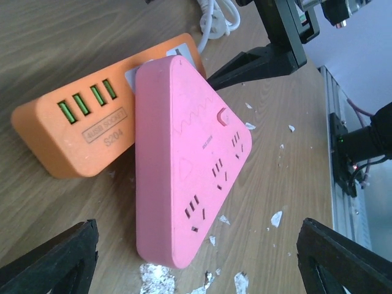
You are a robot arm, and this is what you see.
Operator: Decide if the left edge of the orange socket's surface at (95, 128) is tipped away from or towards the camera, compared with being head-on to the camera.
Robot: towards
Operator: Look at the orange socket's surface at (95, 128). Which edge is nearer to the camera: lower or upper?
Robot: lower
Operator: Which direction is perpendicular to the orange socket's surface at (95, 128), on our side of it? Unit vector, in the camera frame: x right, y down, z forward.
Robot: (0.80, -0.09, -0.60)
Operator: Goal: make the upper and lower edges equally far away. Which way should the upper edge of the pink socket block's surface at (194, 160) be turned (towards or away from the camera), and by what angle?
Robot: turn it 1° towards the camera
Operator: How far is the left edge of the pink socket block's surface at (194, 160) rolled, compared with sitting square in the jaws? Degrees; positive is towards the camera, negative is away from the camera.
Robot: 56
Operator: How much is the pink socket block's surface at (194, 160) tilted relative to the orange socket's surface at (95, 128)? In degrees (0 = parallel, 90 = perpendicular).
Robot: 4°
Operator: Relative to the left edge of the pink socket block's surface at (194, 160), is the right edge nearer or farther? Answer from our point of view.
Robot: farther
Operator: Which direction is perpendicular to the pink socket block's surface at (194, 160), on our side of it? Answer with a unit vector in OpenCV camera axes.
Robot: (0.82, -0.04, -0.57)
